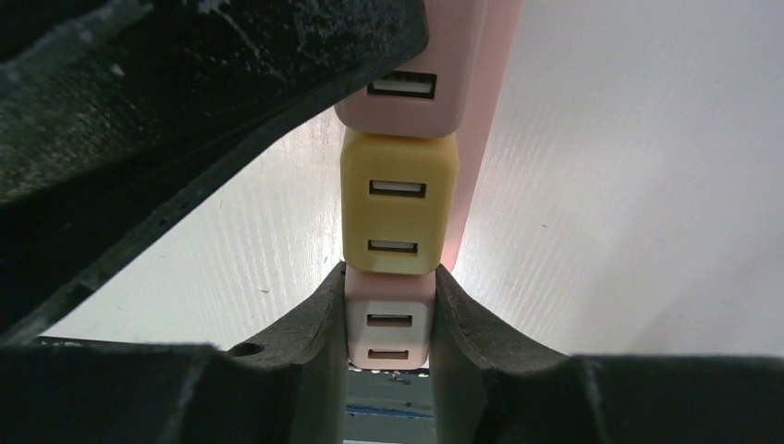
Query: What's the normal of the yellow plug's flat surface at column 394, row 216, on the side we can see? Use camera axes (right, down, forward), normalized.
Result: x=-0.01, y=0.64, z=-0.77
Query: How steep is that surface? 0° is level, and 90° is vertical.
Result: 2°
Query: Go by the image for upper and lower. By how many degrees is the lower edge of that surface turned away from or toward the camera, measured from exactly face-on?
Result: 39° away
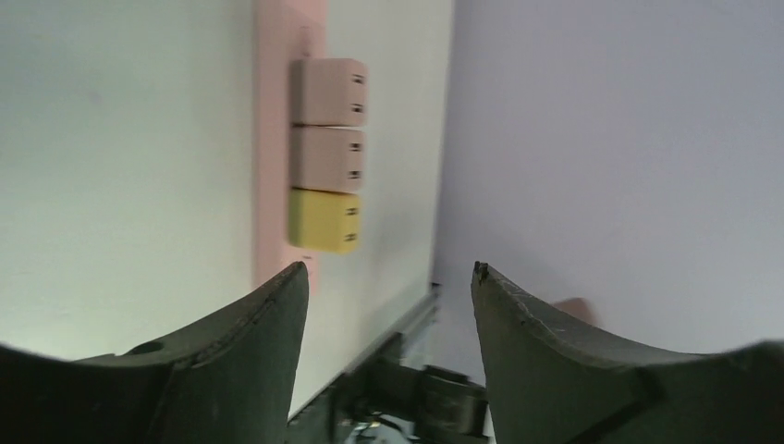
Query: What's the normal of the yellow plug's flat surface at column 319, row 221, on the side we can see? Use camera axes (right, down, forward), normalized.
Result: x=-0.34, y=0.14, z=-0.93
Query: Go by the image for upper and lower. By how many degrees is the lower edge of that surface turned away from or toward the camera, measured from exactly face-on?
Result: 10° away
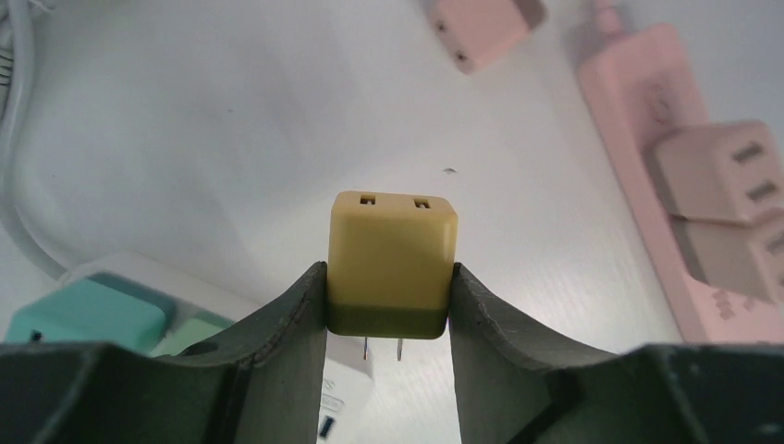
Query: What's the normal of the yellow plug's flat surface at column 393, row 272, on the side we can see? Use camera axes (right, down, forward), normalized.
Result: x=0.01, y=0.25, z=-0.97
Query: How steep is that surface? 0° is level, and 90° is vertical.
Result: 9°
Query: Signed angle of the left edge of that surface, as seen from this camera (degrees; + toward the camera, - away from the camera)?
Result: 1
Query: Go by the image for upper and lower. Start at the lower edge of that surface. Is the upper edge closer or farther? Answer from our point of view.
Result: closer
